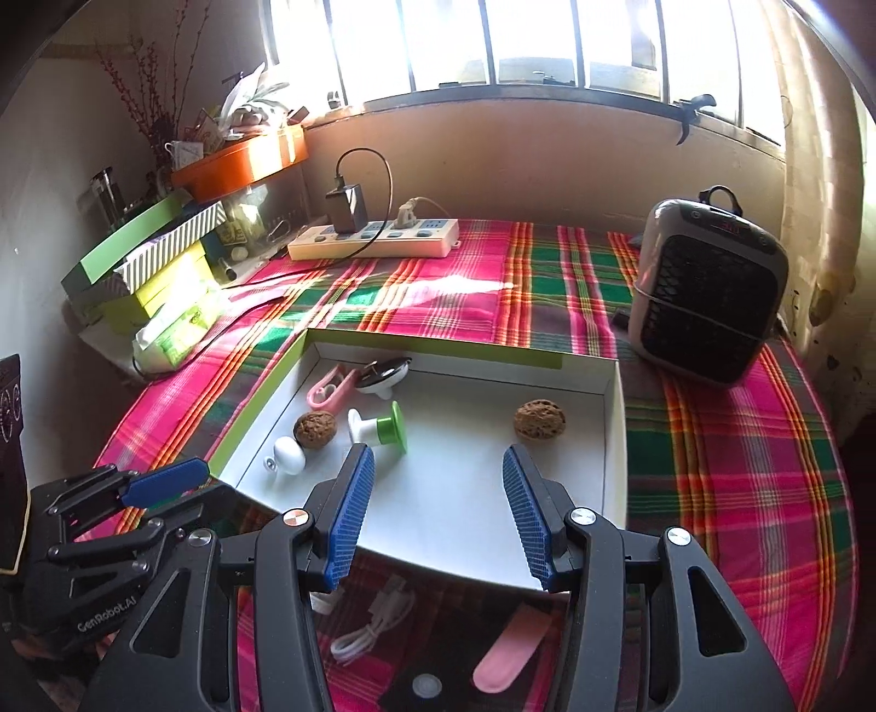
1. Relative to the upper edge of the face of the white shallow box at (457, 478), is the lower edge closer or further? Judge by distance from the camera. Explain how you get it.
Normal (right, down, forward): x=-0.12, y=-0.72, z=-0.69
Result: Closer.
